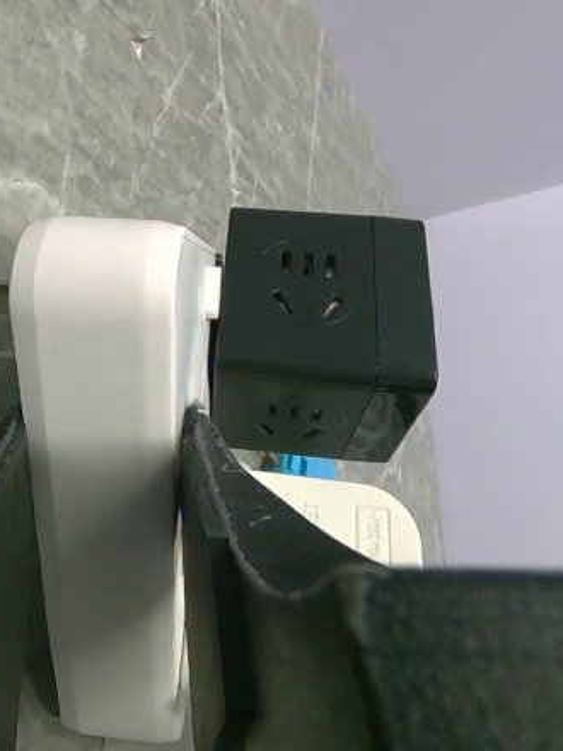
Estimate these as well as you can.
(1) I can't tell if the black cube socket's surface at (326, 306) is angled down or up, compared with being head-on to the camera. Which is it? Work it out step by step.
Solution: Normal (right, down, forward): [0.17, -0.47, -0.87]
Result: Up
